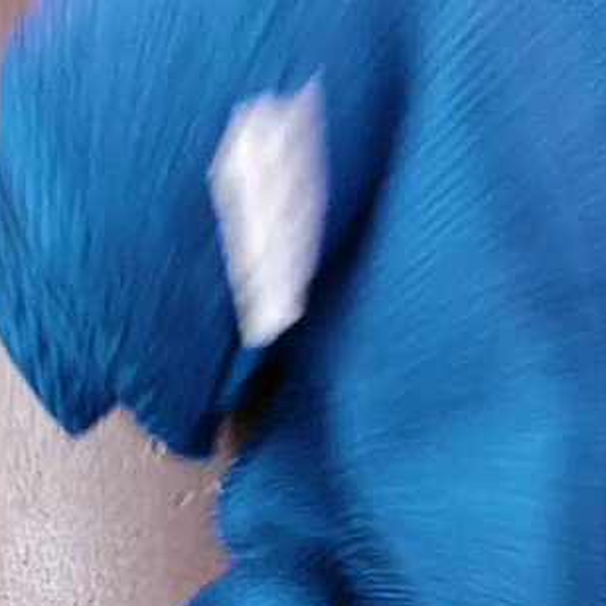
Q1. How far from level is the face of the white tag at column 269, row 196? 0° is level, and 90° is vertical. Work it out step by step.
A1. Normal (right, down, forward): x=0.26, y=-0.05, z=-0.96
Up: x=0.00, y=-0.21, z=-0.98
Result: 17 degrees

